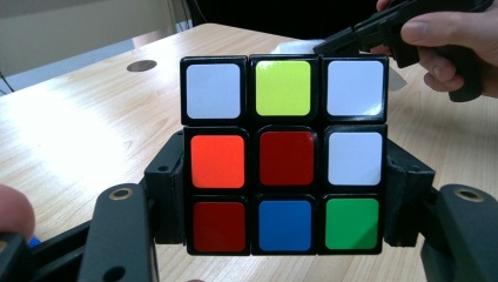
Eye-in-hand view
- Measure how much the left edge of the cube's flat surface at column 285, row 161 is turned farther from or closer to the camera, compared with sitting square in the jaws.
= 2 degrees farther
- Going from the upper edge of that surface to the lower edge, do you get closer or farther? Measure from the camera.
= farther
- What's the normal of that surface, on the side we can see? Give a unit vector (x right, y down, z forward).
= (-0.04, 0.09, -1.00)
